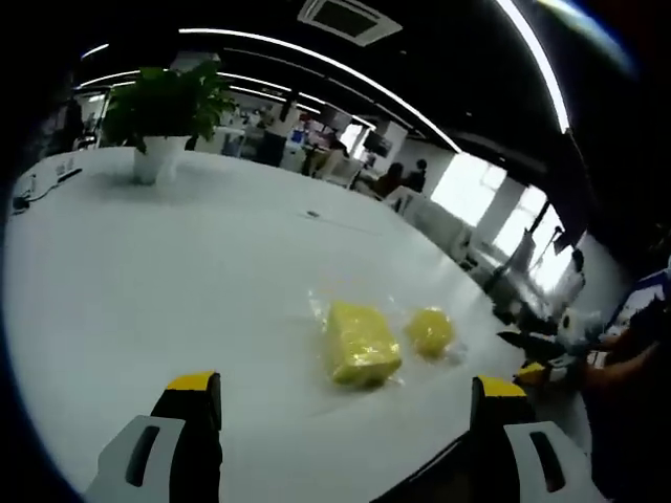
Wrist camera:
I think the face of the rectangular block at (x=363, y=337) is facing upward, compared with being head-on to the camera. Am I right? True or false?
true
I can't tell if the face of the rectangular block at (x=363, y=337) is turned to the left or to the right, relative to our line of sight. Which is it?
to the right
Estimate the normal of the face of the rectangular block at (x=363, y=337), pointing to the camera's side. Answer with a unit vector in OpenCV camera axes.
x=0.43, y=-0.80, z=-0.42
